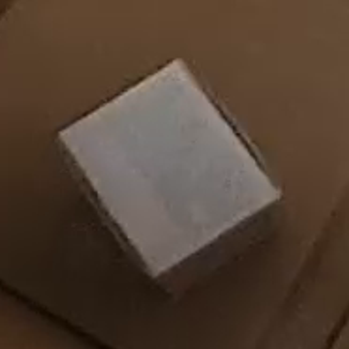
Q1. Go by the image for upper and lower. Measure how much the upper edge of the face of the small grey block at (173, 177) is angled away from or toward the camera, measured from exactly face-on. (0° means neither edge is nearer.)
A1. 11 degrees away.

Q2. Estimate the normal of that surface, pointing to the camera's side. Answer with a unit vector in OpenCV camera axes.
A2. x=-0.09, y=-0.19, z=-0.98

